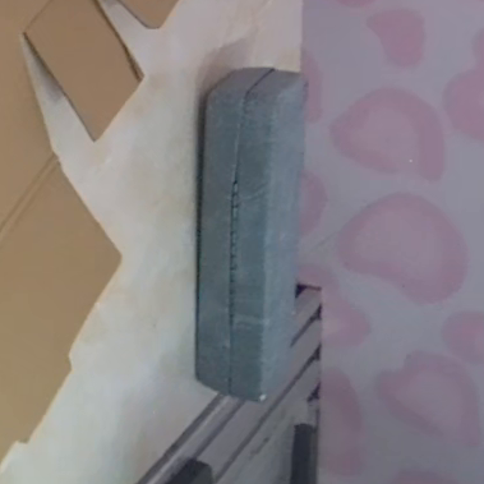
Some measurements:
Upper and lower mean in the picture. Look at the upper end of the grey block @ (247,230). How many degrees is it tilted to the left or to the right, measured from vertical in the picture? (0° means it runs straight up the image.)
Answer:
2 deg to the right
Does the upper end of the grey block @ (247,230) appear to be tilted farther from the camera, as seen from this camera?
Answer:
no
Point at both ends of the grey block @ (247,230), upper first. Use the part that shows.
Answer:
(253,68) and (241,396)
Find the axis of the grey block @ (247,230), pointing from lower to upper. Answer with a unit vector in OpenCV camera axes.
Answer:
[0.06, -0.93, -0.35]
